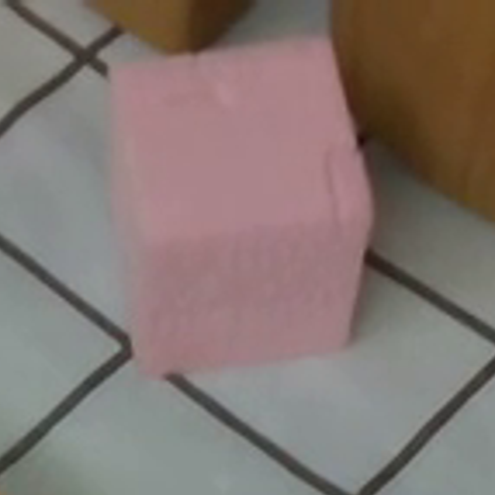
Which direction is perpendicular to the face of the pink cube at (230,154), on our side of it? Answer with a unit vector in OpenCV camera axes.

x=0.06, y=-0.62, z=-0.79

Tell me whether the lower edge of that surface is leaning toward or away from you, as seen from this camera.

Toward.

